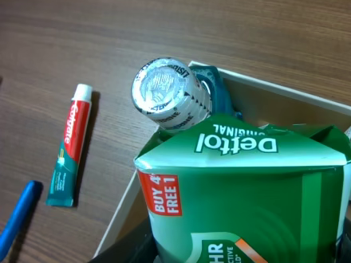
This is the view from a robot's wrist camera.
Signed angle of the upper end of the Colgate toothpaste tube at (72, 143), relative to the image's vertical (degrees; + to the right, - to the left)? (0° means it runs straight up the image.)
13
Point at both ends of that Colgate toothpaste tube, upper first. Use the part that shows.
(85, 84) and (58, 205)
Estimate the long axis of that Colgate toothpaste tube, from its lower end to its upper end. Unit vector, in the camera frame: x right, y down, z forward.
(0.12, -0.98, 0.16)
